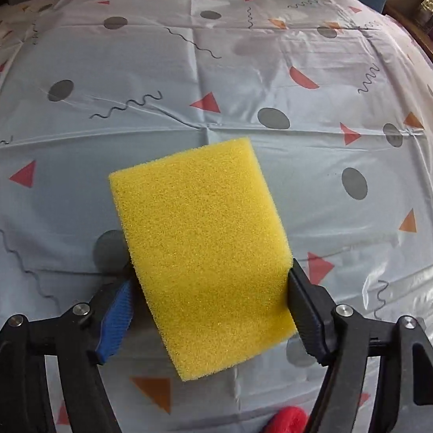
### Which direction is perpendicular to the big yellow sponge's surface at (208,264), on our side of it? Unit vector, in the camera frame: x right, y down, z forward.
x=0.16, y=-0.05, z=-0.99

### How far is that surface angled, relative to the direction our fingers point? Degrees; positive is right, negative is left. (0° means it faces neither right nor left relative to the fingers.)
8

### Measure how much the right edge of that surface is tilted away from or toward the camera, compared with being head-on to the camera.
Away from the camera by 7°.

